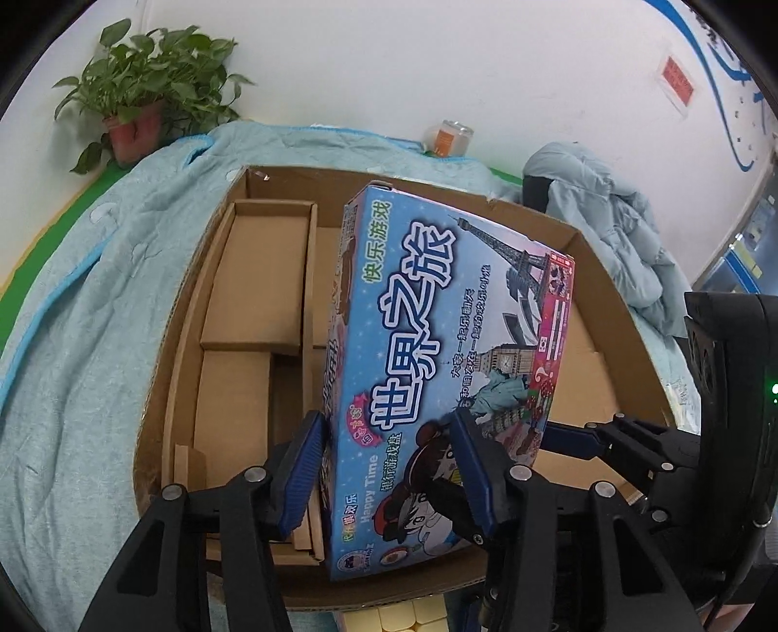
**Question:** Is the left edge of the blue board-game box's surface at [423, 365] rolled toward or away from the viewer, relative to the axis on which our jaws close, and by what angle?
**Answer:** Toward by 21 deg.

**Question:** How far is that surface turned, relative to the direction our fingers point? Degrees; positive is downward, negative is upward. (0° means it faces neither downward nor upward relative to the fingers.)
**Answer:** -5

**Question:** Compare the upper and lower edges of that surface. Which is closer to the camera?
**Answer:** Upper.

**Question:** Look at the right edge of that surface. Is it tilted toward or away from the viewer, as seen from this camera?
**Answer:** Away.

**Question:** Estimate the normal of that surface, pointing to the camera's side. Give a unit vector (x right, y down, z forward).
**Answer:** x=0.37, y=0.11, z=-0.92

